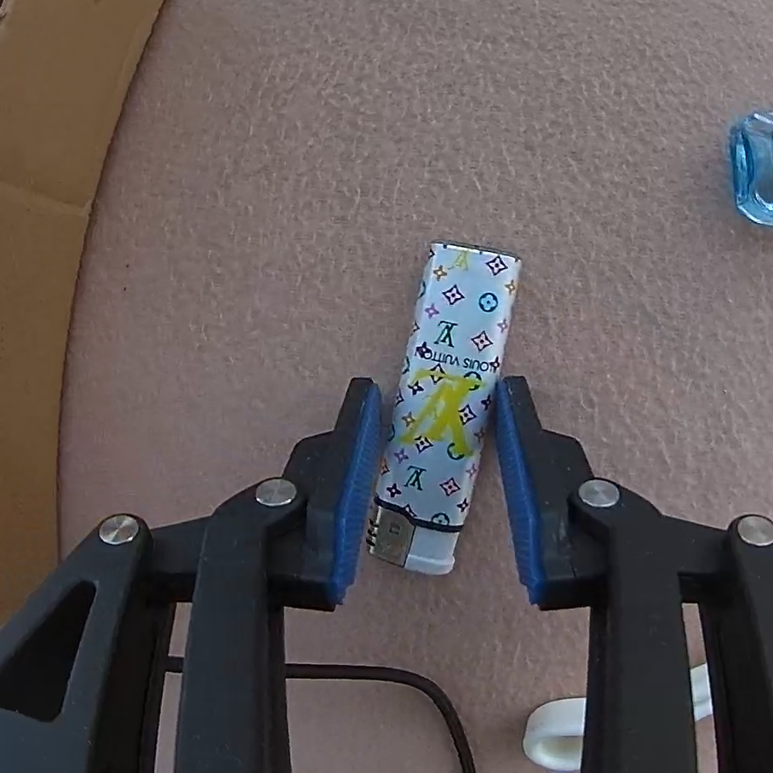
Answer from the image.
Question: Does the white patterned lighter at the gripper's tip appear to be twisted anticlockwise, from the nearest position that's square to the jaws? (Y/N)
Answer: N

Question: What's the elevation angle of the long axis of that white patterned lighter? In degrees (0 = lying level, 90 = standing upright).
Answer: 3°.

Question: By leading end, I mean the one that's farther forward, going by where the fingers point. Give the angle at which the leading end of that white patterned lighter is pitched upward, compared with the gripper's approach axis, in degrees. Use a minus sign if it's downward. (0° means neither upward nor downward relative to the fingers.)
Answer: 65

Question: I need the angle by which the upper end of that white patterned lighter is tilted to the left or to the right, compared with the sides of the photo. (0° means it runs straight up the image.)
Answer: Right by 15°.

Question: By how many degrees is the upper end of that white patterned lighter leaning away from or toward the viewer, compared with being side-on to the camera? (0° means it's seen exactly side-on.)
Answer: Toward by 7°.

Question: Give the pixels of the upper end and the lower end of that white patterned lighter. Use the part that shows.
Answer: 485,248 and 400,567

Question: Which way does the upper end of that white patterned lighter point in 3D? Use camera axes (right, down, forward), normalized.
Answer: x=0.26, y=-0.96, z=-0.09

